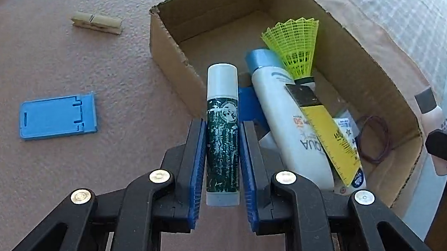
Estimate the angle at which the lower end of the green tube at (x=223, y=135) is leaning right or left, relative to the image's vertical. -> right by 1°
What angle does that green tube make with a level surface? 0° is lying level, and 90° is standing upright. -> 9°
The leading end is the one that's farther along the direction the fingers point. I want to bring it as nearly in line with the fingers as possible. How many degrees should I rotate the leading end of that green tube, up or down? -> turn it down by 48°
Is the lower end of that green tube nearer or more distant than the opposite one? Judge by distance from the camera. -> nearer
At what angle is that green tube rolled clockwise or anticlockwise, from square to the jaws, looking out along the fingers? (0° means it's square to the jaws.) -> anticlockwise by 1°
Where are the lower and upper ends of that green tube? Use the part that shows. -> (x=223, y=206) and (x=222, y=63)
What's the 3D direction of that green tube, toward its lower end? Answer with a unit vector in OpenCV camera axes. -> [0.01, 0.98, -0.21]
